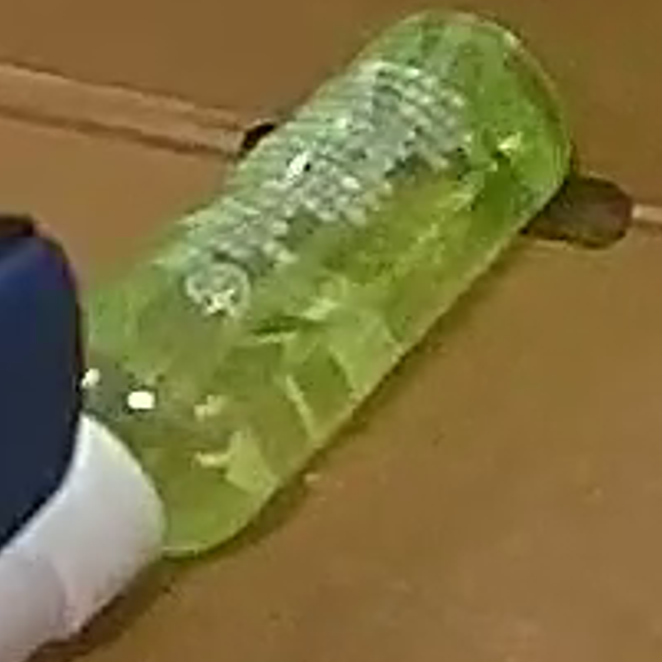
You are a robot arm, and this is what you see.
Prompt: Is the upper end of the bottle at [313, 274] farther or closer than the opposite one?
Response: farther

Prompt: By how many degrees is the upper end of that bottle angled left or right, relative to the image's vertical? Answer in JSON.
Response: {"direction": "right", "degrees": 39}

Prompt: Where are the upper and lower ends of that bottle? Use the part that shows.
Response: [508, 30] and [121, 516]

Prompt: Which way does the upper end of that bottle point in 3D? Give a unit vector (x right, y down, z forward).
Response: (0.52, -0.68, 0.52)

